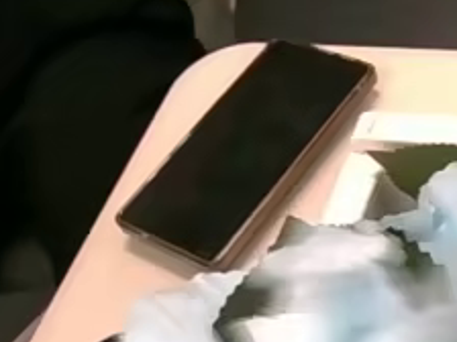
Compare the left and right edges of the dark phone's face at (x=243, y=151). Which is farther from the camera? the left edge
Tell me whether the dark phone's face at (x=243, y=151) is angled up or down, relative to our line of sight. up
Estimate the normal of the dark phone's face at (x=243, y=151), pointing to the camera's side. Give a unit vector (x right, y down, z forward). x=-0.35, y=-0.64, z=-0.69
